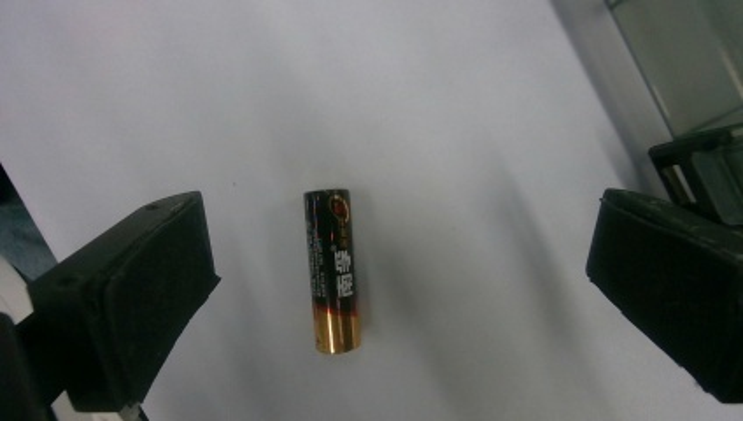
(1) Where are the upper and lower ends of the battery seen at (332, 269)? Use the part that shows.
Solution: (325, 189) and (340, 353)
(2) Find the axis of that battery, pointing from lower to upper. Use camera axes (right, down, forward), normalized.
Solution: x=-0.09, y=-1.00, z=-0.01
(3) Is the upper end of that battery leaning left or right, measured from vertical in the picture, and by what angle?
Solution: 5° left
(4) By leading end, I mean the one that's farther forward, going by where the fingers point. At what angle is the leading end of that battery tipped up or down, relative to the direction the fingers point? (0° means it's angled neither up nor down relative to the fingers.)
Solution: 72° up
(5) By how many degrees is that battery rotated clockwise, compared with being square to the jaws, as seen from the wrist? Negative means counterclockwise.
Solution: -6
